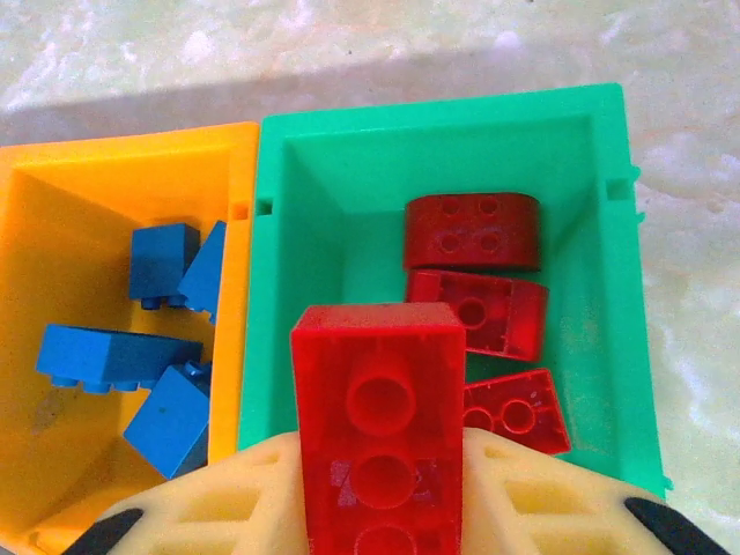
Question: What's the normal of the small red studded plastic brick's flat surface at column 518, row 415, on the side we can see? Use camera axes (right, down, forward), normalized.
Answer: x=-0.21, y=-0.18, z=-0.96

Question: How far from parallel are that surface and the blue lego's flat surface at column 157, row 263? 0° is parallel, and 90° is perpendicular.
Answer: 2°

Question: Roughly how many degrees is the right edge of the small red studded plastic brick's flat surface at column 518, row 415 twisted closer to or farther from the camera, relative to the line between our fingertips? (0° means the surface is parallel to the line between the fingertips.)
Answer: 11° closer

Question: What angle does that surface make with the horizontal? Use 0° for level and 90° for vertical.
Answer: 1°

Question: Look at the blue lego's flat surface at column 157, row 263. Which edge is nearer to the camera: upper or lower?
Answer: lower

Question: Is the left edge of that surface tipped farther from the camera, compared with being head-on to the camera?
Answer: yes

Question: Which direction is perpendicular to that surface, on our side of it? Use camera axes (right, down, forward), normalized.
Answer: x=-0.20, y=-0.20, z=-0.96

